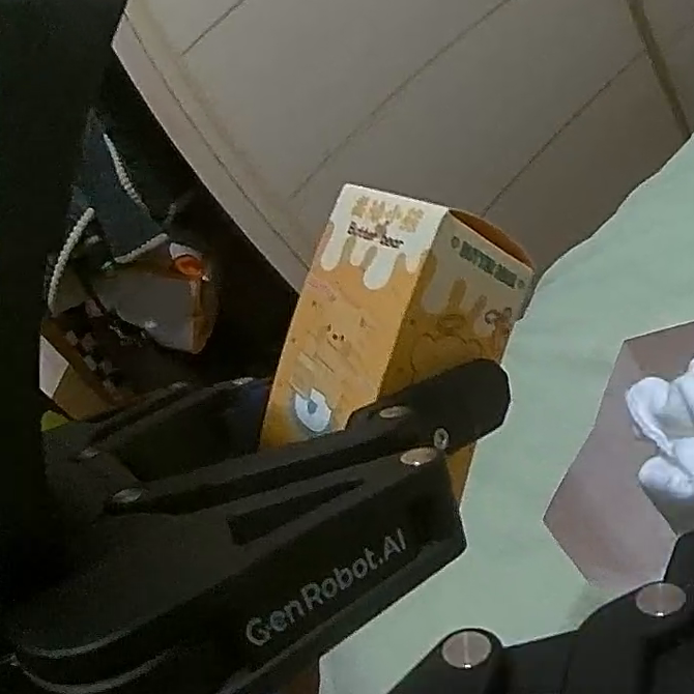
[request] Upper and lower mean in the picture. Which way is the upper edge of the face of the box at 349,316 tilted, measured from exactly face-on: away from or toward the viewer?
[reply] Away
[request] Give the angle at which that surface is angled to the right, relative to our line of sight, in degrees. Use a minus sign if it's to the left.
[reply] -49
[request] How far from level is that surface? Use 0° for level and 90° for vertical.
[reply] 24°
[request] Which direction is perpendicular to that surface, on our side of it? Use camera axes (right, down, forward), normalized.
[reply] [-0.74, -0.20, -0.65]
